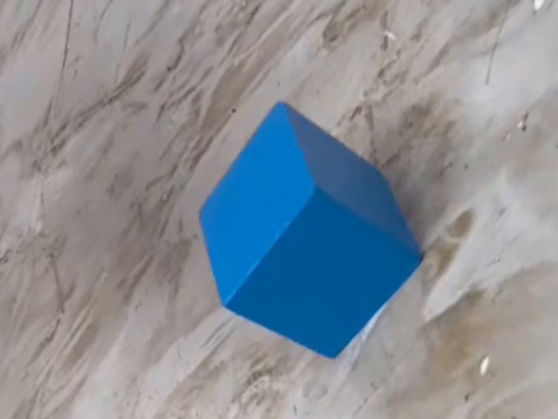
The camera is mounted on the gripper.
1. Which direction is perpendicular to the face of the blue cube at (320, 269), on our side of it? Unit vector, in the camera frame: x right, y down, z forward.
x=0.22, y=0.56, z=-0.80
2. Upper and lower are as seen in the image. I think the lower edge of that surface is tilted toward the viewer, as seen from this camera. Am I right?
No
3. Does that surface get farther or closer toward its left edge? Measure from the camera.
Closer
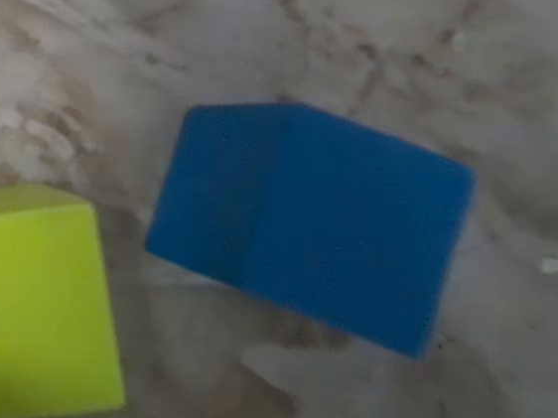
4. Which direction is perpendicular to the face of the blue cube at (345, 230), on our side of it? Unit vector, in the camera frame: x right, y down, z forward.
x=0.55, y=0.09, z=-0.83
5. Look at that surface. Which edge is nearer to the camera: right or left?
Left
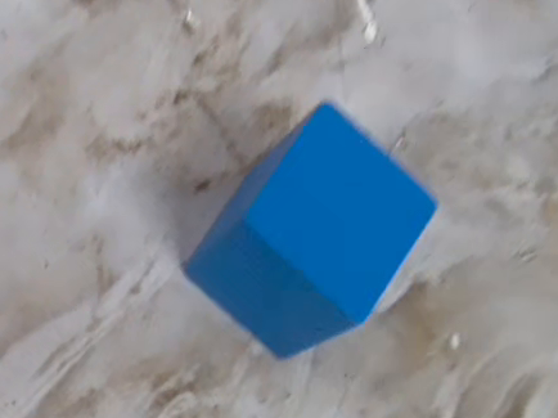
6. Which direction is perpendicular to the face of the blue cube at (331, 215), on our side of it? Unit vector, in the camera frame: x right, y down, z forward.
x=0.45, y=-0.34, z=-0.83
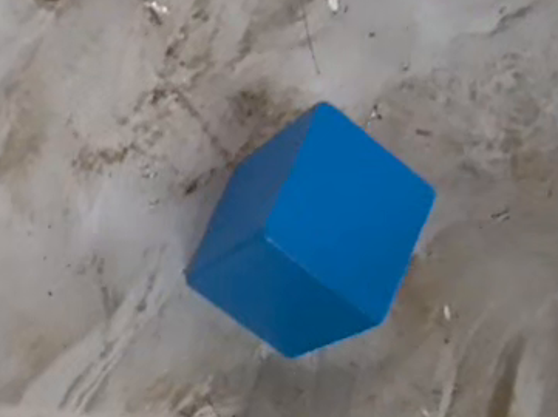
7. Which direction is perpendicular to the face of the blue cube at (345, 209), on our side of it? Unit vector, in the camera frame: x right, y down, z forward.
x=0.53, y=-0.30, z=-0.80
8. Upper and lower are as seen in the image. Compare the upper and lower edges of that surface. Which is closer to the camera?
Lower
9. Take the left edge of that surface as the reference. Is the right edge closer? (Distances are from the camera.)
No
